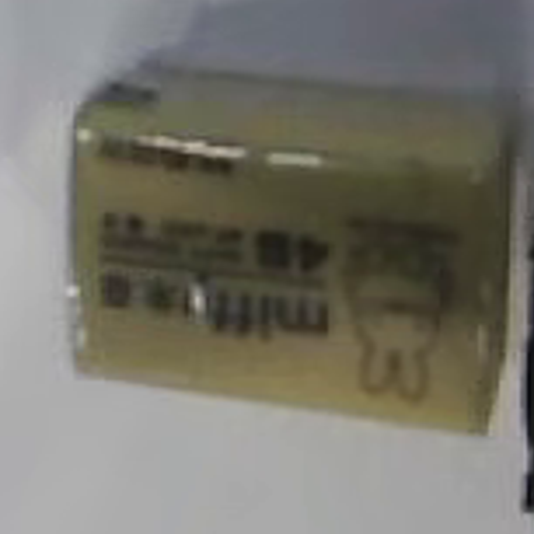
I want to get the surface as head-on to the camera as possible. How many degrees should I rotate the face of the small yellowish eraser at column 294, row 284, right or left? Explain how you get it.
Normal (right, down, forward): [-0.25, 0.41, -0.88]
Result: Turn it right by 15°
